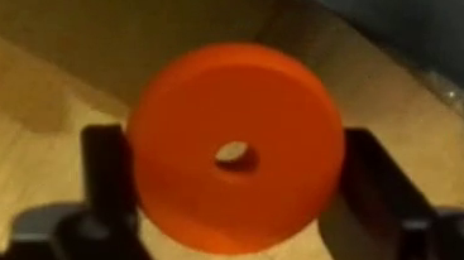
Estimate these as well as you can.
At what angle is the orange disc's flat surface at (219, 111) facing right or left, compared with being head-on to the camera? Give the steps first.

Normal (right, down, forward): [0.15, 0.35, -0.92]
Result: Right by 9 deg

